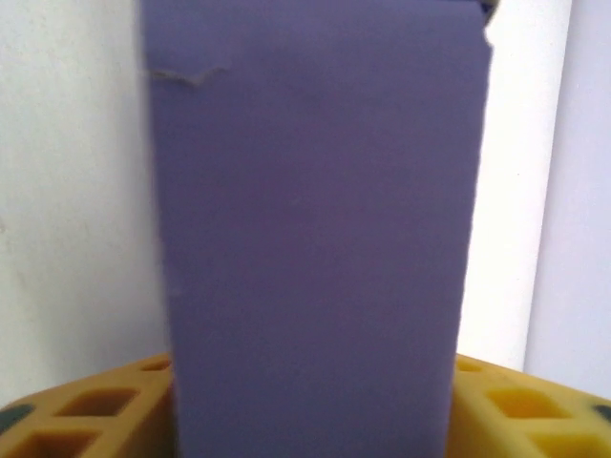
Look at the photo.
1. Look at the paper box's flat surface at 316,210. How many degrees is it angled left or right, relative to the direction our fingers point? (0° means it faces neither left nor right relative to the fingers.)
Right by 7 deg
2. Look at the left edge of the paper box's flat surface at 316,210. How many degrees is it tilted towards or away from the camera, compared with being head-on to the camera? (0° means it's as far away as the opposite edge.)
Towards the camera by 8 deg
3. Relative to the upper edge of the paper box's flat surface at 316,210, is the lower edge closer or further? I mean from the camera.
Further
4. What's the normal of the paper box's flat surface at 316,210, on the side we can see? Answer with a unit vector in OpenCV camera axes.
x=0.10, y=0.22, z=-0.97
